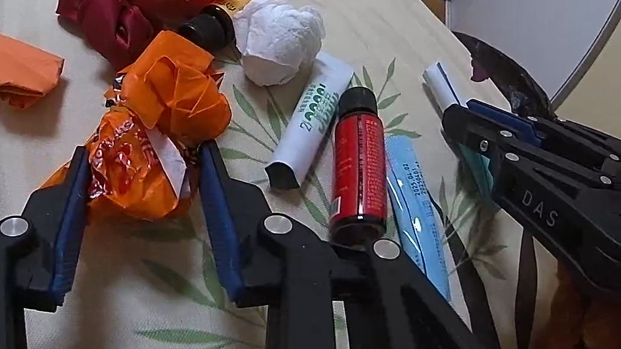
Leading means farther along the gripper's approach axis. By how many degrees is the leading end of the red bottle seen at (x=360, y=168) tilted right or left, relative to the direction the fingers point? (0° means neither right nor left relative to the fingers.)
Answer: right by 22 deg
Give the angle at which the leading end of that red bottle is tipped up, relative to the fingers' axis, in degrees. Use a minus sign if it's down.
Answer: 29
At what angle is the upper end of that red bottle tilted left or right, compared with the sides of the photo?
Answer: left by 1 deg
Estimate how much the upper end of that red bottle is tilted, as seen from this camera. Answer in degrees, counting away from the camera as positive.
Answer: 35
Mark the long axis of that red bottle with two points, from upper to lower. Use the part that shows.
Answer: (x=355, y=86) and (x=358, y=249)
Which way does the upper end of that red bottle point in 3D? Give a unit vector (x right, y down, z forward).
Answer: (0.05, -0.84, 0.54)
